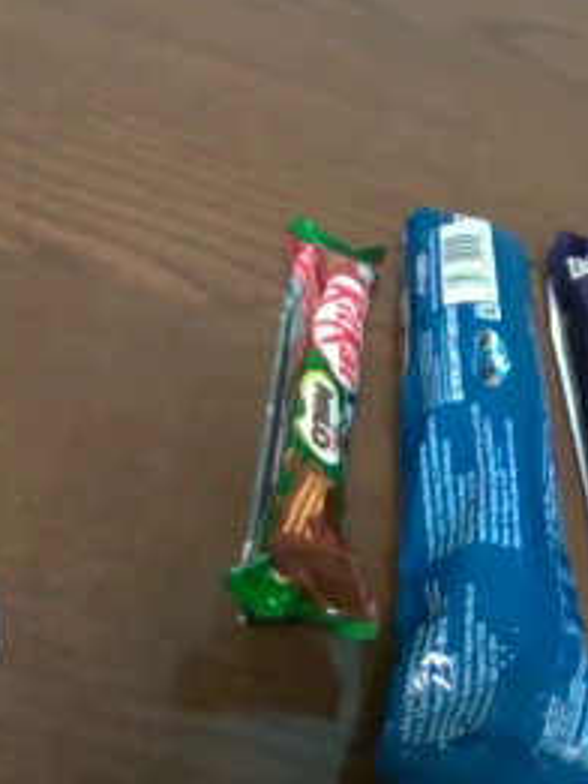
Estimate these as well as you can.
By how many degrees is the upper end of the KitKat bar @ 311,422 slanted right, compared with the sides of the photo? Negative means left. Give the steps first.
Ends: upper 330,222; lower 291,636
Result: 5

